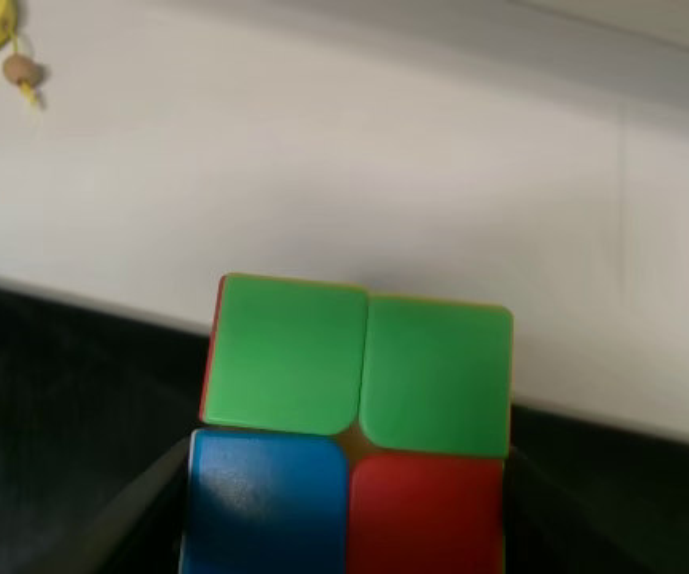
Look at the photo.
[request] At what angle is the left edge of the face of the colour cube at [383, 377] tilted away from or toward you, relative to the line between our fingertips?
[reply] Toward by 3 degrees.
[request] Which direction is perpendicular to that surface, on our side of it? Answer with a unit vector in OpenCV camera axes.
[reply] [0.04, -0.22, -0.98]
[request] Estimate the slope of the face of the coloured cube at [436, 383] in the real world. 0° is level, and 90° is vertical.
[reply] 10 degrees.
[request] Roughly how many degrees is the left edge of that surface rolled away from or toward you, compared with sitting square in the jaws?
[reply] Toward by 2 degrees.
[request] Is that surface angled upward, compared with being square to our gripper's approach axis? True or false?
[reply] True.
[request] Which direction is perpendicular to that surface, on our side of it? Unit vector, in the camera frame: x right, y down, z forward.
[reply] [0.04, -0.23, -0.97]
